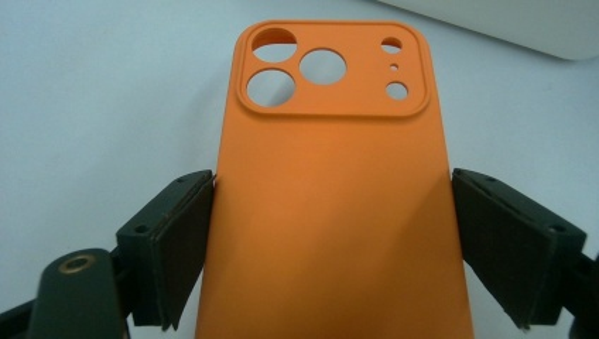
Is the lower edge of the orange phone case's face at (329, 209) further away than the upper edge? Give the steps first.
Normal (right, down, forward): (-0.02, -0.34, -0.94)
Result: Nope
